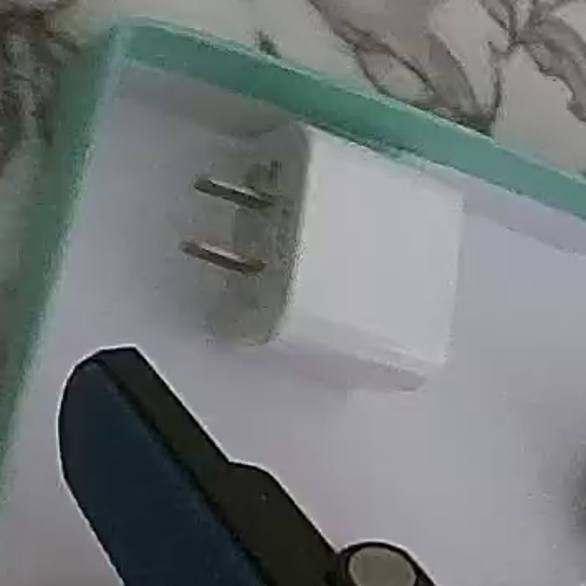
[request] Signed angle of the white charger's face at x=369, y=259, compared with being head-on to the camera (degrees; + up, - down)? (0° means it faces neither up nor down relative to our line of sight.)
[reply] 8
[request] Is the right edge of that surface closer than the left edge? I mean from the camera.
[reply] No.
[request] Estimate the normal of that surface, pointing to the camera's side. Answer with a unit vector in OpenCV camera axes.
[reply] x=0.58, y=-0.08, z=-0.81
